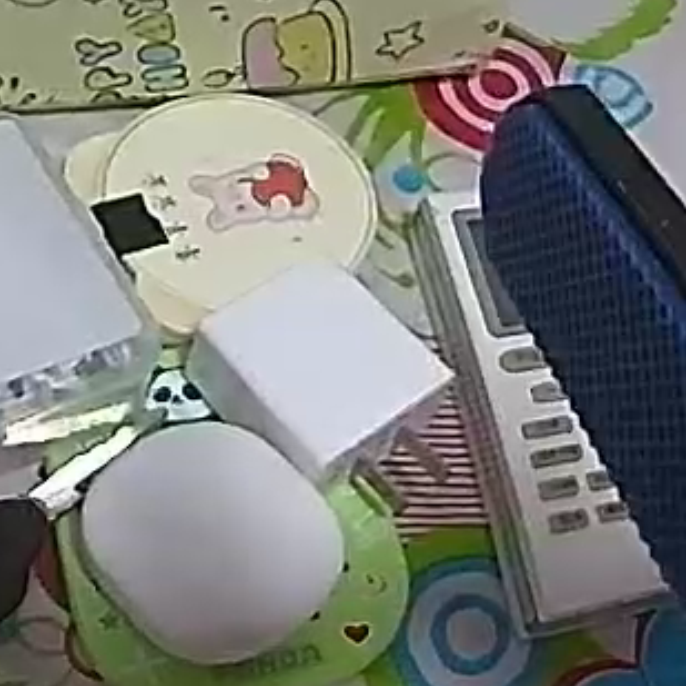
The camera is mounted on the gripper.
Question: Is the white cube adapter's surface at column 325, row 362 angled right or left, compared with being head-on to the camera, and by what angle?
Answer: right by 12°

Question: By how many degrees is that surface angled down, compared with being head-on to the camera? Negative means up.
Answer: -32

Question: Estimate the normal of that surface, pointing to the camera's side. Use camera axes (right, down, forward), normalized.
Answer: [0.19, -0.54, -0.82]

